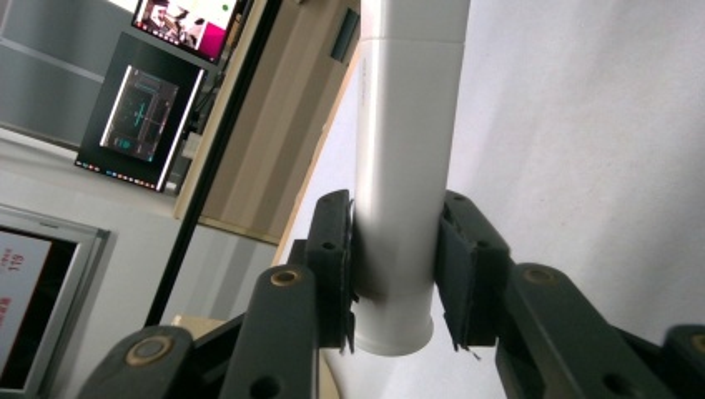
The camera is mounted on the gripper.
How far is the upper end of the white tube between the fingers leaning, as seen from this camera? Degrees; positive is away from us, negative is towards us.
-17
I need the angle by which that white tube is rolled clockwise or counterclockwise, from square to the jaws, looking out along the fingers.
CW by 2°.
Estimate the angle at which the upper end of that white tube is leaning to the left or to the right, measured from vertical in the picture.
Right by 5°.
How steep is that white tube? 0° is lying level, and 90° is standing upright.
23°.
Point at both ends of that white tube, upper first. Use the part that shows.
x=417, y=0 and x=386, y=355
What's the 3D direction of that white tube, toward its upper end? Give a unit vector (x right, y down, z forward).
[0.04, -0.95, -0.29]
